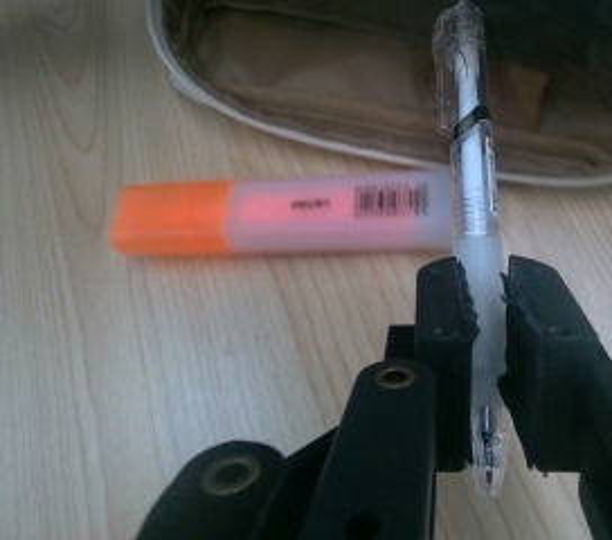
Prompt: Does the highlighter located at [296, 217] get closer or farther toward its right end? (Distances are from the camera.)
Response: closer

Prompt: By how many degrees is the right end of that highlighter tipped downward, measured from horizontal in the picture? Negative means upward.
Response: -2

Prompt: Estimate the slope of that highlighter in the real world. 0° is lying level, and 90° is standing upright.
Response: 1°

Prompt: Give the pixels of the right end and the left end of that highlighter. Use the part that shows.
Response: [454, 210] and [110, 225]

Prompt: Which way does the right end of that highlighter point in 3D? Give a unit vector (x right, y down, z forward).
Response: x=0.93, y=-0.03, z=-0.36

